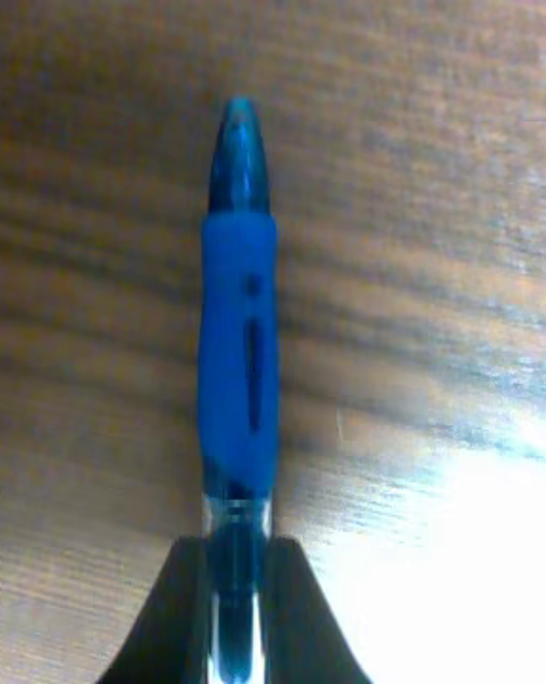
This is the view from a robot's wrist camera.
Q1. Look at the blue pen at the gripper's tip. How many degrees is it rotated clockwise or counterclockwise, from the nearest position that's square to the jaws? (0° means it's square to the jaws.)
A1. 0 deg

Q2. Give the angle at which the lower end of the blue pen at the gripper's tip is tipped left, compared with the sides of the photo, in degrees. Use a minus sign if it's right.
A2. 0

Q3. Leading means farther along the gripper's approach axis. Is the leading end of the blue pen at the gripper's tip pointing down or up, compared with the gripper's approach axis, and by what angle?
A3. up by 64 deg

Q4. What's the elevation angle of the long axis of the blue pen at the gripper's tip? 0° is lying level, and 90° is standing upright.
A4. 9 deg

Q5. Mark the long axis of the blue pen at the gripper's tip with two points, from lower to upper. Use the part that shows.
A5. column 238, row 683 and column 240, row 99

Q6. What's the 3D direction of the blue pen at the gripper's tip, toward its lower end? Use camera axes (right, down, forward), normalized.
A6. (0.00, 1.00, -0.03)

